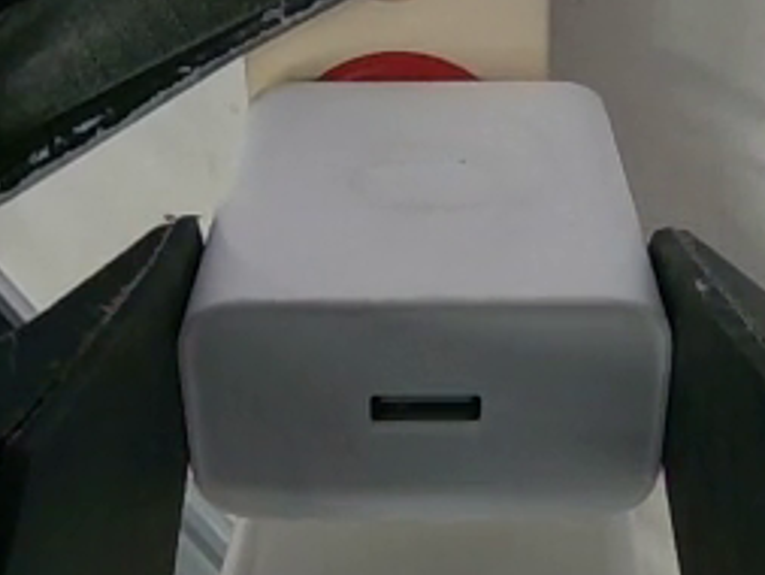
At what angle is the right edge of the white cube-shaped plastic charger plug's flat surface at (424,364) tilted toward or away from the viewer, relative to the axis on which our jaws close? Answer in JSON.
{"direction": "none", "degrees": 0}

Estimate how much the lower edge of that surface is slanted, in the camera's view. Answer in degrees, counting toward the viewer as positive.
-30

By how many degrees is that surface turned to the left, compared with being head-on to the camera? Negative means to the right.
1

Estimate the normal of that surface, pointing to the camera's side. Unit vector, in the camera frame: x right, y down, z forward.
(-0.05, 0.44, -0.90)

